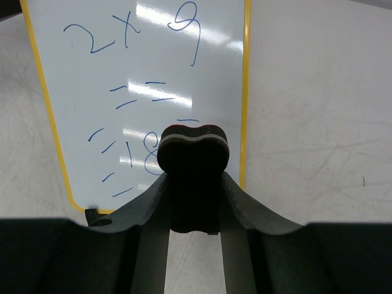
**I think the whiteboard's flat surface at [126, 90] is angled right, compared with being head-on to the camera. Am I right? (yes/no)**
No.

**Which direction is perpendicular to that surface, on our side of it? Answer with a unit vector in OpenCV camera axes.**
(-0.08, 0.32, -0.94)

